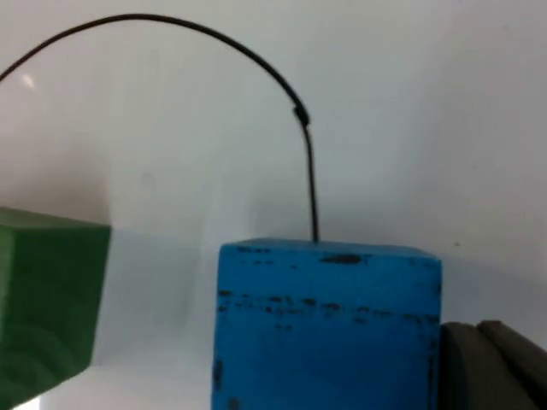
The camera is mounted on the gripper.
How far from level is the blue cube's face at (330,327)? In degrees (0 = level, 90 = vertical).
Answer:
2°
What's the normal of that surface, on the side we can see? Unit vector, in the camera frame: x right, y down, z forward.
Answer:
[-0.17, -0.10, -0.98]
